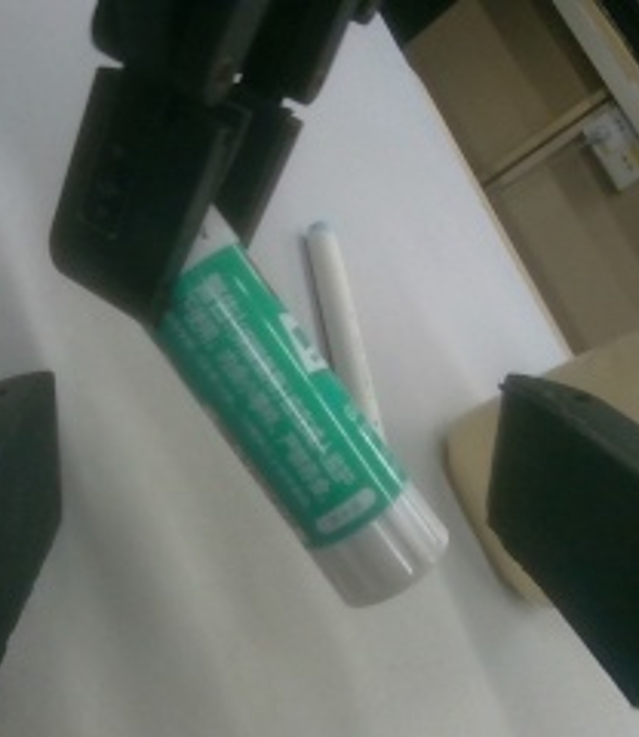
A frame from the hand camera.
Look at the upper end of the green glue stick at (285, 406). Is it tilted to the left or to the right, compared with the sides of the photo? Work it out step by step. Ends: upper (170, 238); lower (407, 586)
Result: left
